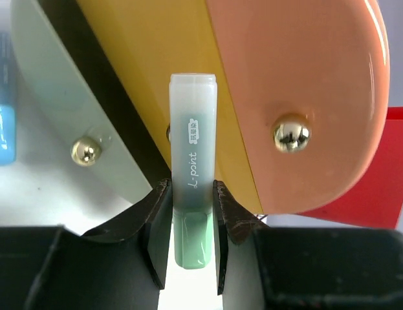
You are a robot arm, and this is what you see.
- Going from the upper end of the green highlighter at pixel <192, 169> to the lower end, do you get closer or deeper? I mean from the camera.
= Deeper
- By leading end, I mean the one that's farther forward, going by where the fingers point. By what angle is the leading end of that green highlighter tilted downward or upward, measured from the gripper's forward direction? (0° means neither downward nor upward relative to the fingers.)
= 64 degrees upward
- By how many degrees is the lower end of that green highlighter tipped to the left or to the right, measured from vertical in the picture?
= 1 degree to the left
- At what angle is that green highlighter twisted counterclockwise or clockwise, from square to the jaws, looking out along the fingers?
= 2 degrees clockwise
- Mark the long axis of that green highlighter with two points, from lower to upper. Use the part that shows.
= <191, 268> and <193, 74>
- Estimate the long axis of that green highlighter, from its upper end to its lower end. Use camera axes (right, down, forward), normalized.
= x=-0.02, y=0.92, z=0.40
